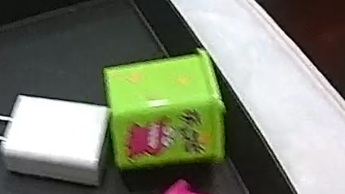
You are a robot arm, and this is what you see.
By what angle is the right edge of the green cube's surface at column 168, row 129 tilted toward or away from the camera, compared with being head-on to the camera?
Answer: away from the camera by 6 deg
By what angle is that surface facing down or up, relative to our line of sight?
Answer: down by 22 deg
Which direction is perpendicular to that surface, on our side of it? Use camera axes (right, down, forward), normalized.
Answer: x=0.10, y=0.33, z=-0.94
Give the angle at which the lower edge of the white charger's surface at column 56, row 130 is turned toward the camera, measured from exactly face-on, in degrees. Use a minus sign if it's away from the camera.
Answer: 37
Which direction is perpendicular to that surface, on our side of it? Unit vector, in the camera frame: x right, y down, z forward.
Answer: x=0.04, y=-0.64, z=-0.76
